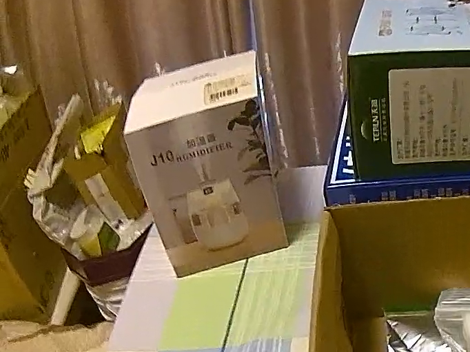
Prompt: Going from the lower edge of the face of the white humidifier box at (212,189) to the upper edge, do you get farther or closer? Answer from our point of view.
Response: closer

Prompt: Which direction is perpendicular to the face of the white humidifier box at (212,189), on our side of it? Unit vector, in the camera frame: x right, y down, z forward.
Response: [0.03, 0.51, -0.86]

